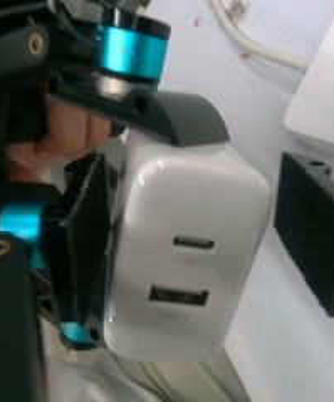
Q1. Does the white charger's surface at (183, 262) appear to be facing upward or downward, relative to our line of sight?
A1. down

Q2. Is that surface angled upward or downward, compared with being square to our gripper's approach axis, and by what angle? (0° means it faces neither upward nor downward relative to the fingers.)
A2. down by 3 degrees

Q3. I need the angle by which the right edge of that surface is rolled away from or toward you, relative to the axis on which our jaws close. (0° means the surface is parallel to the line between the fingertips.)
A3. 0 degrees

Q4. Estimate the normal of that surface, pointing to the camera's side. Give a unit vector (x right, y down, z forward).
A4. (0.01, 0.36, -0.93)

